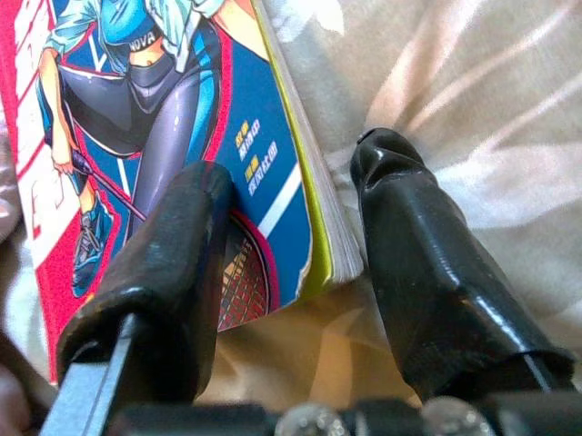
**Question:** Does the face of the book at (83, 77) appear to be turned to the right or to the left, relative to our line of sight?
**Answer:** Left.

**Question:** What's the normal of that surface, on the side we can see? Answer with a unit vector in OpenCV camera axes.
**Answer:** x=-0.47, y=-0.01, z=-0.88

